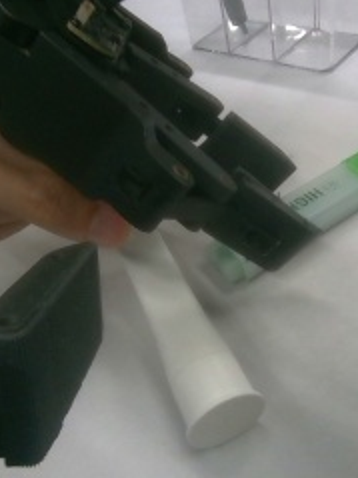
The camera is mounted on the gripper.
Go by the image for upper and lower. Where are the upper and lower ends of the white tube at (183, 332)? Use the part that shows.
(136, 235) and (234, 436)
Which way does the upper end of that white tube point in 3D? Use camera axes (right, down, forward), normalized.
x=-0.34, y=-0.57, z=0.75
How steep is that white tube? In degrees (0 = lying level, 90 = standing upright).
4°.
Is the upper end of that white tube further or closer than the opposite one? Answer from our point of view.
Further.
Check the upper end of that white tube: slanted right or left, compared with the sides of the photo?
Left.
